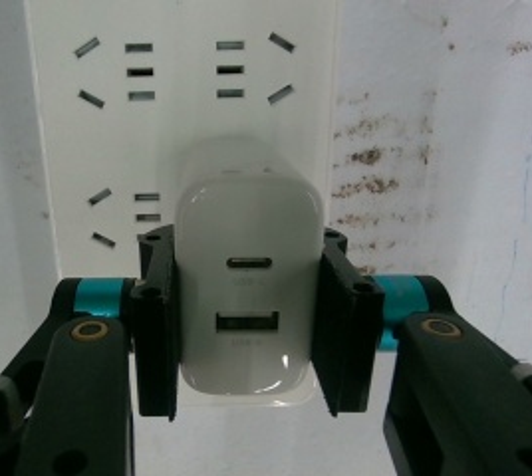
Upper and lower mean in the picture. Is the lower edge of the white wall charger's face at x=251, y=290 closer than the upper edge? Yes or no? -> no
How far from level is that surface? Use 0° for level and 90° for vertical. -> 2°
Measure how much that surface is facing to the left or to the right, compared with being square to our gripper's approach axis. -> 2° to the left
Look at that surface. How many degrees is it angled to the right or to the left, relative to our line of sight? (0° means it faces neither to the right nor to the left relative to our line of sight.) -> 6° to the right
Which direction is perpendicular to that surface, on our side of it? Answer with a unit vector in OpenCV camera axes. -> [0.14, 0.28, -0.95]
